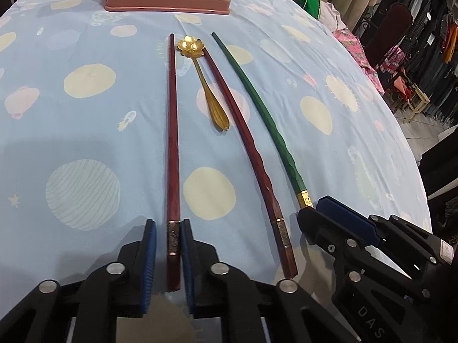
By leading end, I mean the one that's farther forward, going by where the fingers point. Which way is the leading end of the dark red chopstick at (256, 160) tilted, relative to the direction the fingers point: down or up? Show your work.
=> Ends: upper (203, 49); lower (292, 277)
Axis, lower to upper (right, down, forward): (-0.30, -0.89, 0.36)
Fingers: (-0.27, -0.28, 0.92)
Result: up
